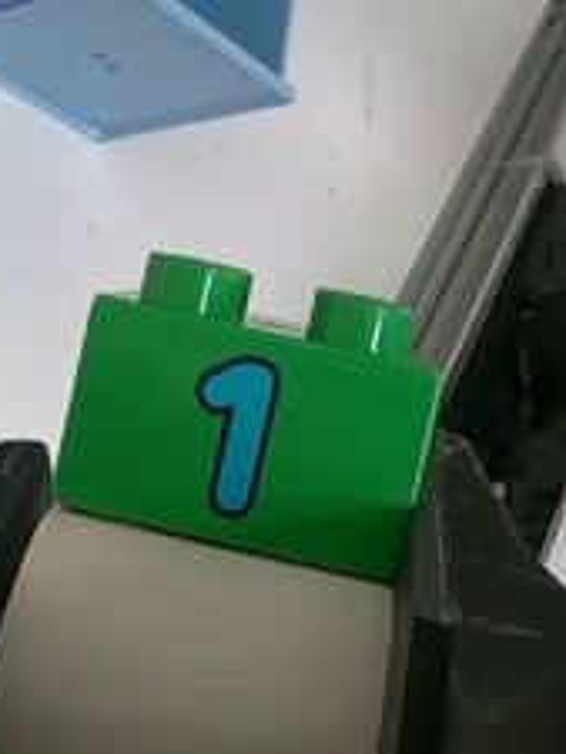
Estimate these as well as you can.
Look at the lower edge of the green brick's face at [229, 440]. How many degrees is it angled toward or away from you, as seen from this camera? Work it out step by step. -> Normal (right, down, forward): [-0.04, 0.08, -1.00]
Result: Away by 8°.
